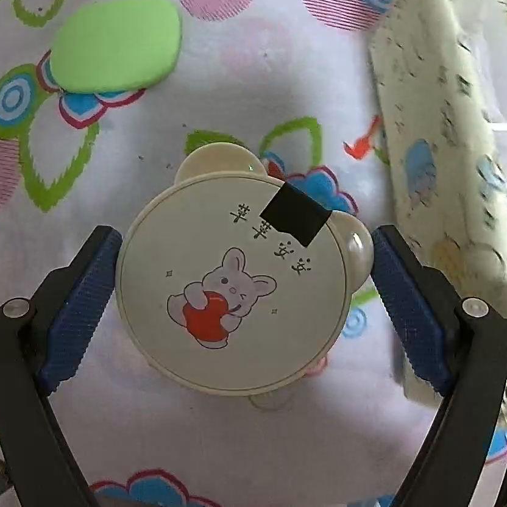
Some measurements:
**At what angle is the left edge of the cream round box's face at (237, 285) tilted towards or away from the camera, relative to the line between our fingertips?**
Away by 1°.

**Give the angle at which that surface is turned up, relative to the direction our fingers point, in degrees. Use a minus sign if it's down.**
26

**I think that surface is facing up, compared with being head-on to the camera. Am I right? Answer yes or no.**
No.

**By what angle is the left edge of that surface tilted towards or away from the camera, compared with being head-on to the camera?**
Away by 2°.

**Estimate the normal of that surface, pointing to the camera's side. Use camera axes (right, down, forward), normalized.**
[0.00, 0.12, -0.99]

